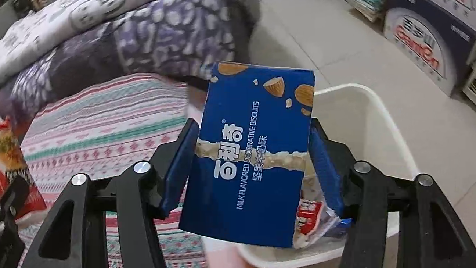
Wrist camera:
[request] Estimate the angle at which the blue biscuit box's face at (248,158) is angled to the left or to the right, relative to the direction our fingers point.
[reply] left by 2 deg
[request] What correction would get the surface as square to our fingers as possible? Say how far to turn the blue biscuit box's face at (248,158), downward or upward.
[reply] turn it down by 43 deg
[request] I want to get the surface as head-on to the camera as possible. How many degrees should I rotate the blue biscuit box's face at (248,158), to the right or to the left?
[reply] turn it right by 3 deg
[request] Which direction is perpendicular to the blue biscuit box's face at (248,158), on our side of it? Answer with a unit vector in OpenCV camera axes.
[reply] (-0.09, -0.19, -0.98)
